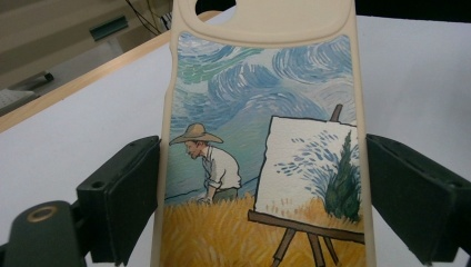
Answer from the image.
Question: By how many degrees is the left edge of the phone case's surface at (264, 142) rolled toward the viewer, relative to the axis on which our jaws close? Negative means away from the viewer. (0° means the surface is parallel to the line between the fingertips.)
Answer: -1

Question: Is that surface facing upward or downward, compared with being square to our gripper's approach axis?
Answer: Upward.

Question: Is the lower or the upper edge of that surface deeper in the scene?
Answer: The upper edge.

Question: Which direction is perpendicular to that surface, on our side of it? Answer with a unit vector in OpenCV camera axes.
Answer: x=-0.02, y=-0.19, z=-0.98

